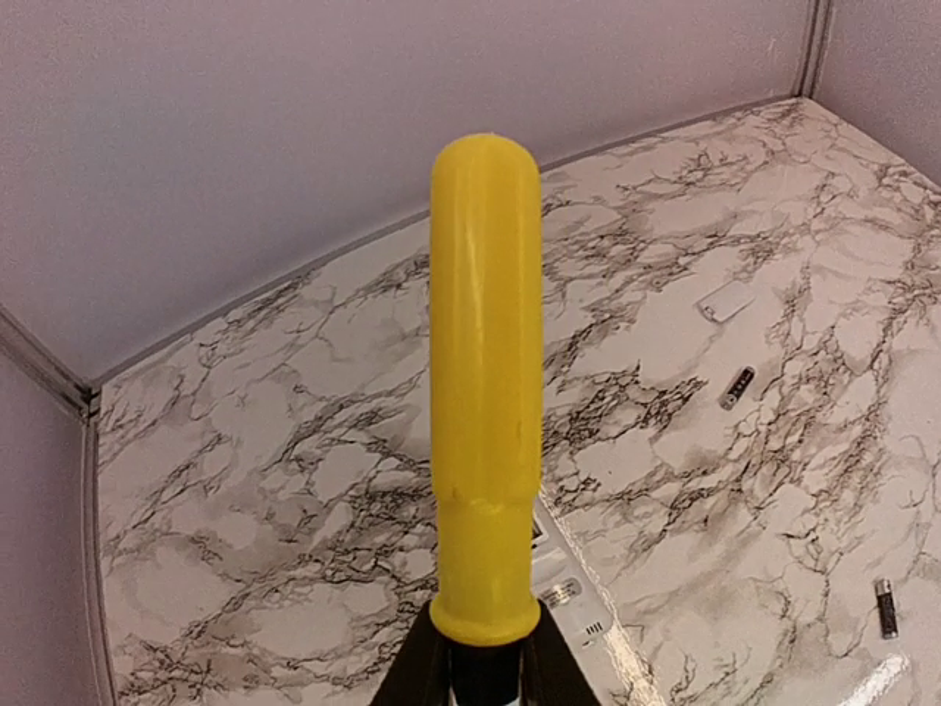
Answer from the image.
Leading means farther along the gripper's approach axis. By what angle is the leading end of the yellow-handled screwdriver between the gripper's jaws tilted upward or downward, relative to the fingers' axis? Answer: 71 degrees up
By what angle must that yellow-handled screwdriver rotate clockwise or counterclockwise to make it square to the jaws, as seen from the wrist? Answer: turn it 2 degrees CCW
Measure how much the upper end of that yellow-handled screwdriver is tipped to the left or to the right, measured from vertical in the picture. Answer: 0 degrees
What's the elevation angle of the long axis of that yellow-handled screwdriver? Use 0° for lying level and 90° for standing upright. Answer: 40 degrees
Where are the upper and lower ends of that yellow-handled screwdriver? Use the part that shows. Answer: (488, 135) and (485, 646)
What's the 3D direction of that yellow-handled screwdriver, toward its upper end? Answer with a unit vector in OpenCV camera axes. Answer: (0.00, -1.00, -0.06)
